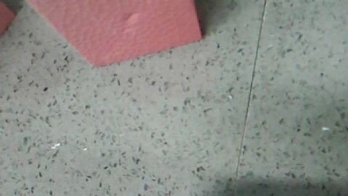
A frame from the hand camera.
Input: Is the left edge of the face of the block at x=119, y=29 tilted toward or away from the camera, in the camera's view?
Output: Toward.
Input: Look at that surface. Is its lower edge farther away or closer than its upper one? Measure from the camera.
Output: Farther away.
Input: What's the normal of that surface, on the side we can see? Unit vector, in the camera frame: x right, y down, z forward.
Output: [0.17, 0.89, -0.42]
